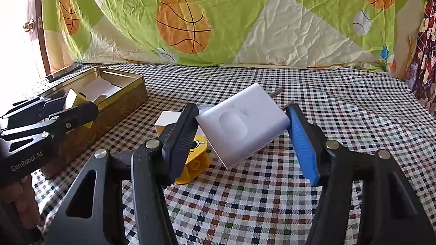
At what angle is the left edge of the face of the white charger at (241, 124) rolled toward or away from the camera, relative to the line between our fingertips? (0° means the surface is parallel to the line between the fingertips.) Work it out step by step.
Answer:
Normal (right, down, forward): (-0.10, -0.36, -0.93)
Line between the fingertips: (0.99, 0.02, -0.12)
Result: 0°
